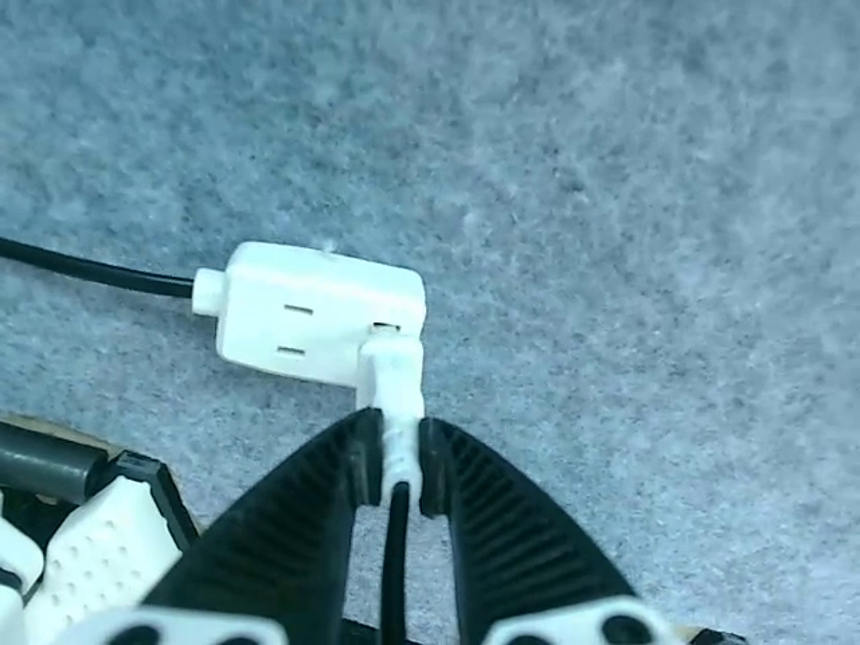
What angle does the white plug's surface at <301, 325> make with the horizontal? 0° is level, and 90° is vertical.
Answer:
3 degrees.
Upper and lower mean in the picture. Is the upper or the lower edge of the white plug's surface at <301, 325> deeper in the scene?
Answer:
Lower.
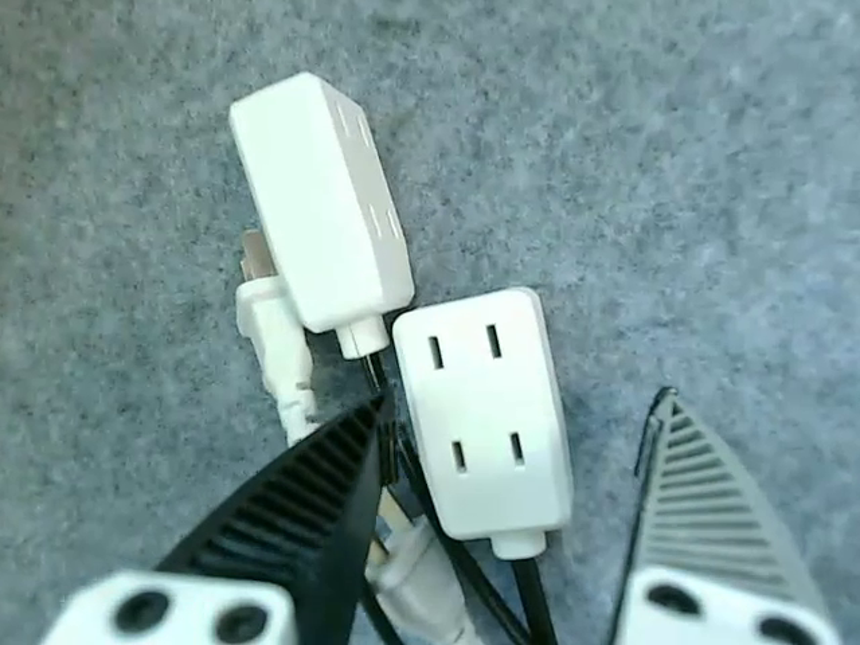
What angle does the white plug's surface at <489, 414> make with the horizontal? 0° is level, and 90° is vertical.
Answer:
1 degree.
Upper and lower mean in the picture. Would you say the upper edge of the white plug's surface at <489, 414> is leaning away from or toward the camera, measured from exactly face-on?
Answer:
Toward.
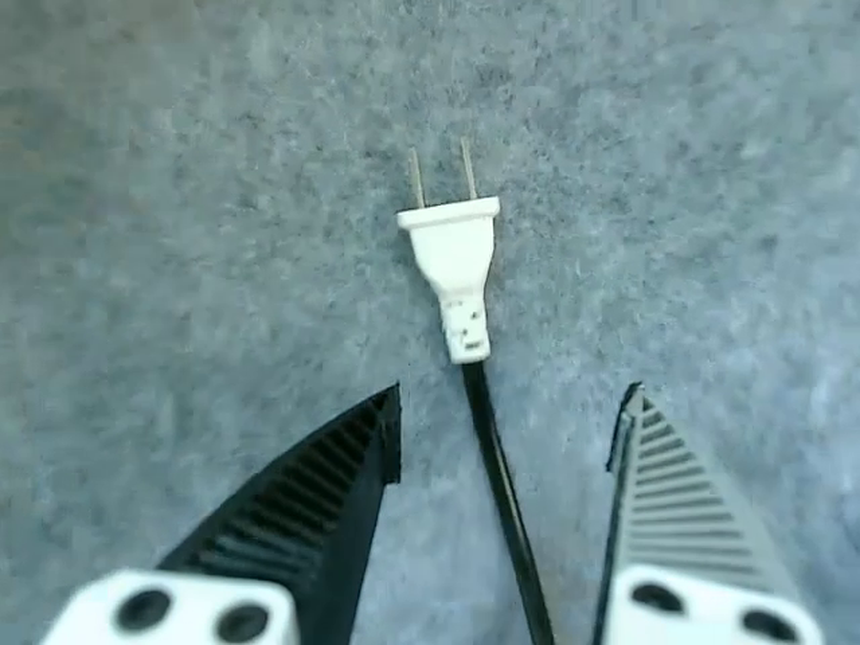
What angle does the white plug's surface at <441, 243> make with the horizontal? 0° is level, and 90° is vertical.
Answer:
14 degrees.
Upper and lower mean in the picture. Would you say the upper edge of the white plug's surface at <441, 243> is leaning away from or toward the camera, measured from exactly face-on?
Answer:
Toward.
